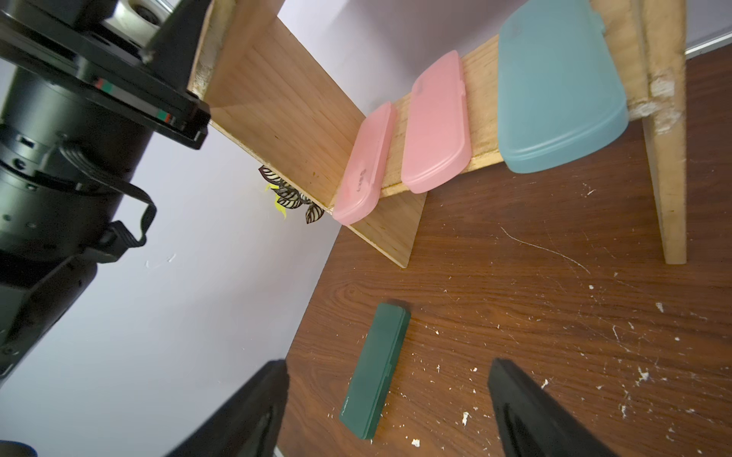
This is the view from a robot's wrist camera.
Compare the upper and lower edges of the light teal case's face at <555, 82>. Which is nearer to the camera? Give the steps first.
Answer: Normal (right, down, forward): [-0.72, -0.51, -0.47]
Result: the lower edge
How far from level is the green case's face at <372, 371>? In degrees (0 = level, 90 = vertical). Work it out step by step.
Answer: Normal (right, down, forward): [-0.70, -0.53, -0.48]
Up: [-0.70, -0.52, -0.49]
Result: 1°
